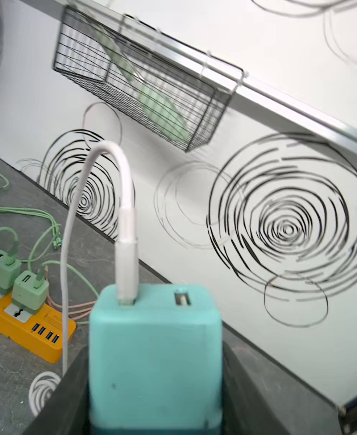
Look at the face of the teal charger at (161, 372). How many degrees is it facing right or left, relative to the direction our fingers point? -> left by 2 deg
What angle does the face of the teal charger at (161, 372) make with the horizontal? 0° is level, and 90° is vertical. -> 65 deg
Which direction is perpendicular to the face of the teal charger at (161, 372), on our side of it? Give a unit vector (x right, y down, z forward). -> x=0.09, y=0.00, z=-1.00
